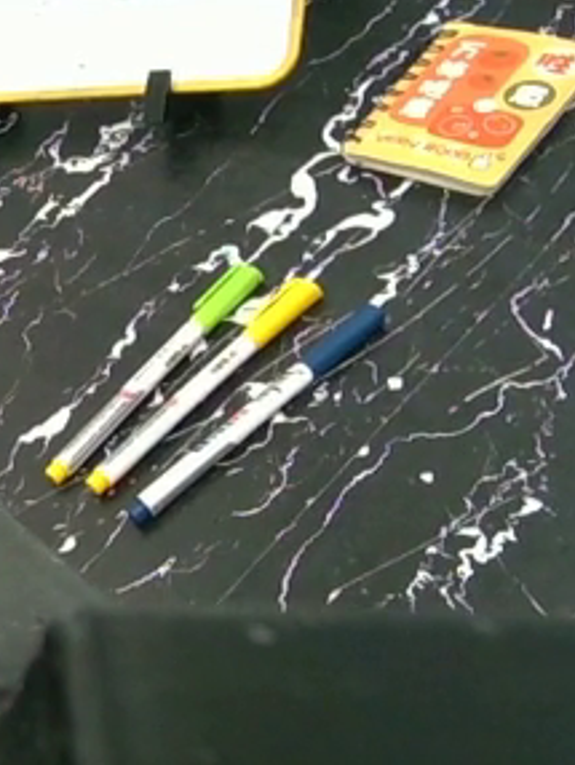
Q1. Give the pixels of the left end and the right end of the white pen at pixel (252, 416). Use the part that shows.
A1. (128, 516) and (382, 310)

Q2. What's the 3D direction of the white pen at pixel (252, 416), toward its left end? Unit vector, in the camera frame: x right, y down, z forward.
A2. (-0.72, 0.61, -0.33)

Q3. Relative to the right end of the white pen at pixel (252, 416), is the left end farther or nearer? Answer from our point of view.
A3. nearer

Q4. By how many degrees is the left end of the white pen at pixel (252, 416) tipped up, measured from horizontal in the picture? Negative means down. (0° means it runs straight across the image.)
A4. -39

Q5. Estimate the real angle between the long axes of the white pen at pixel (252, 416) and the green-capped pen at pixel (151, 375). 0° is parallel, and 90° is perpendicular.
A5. 9 degrees

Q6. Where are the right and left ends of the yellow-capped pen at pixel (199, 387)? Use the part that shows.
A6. (313, 281) and (90, 489)

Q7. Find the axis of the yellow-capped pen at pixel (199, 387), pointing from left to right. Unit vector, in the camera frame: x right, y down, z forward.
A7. (0.66, -0.66, 0.36)

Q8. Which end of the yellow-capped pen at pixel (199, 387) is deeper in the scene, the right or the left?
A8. right

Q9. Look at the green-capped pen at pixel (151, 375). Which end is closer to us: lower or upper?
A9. lower

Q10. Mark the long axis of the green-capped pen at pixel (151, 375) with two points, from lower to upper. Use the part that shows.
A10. (52, 480) and (253, 267)

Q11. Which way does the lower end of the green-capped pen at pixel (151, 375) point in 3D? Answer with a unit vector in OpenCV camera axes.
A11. (-0.60, 0.69, -0.40)

